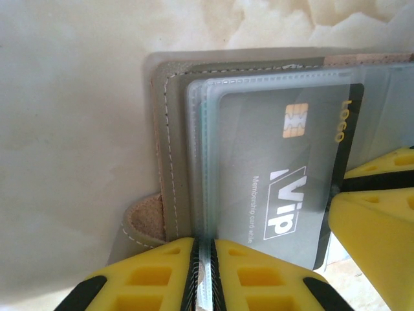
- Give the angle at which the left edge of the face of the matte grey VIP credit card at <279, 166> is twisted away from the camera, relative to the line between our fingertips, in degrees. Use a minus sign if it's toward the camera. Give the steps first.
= Normal (right, down, forward): [0.33, 0.34, -0.88]
Line between the fingertips: [1.00, 0.01, 0.01]
Result: -19
